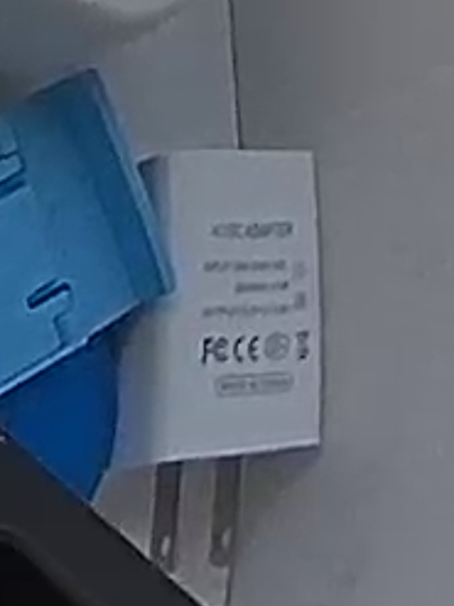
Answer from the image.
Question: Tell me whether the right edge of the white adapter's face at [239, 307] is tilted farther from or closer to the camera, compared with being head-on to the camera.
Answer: farther

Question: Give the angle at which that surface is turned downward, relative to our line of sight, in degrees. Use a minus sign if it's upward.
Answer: -11

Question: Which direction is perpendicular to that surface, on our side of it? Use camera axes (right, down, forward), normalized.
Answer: x=0.64, y=-0.15, z=-0.75

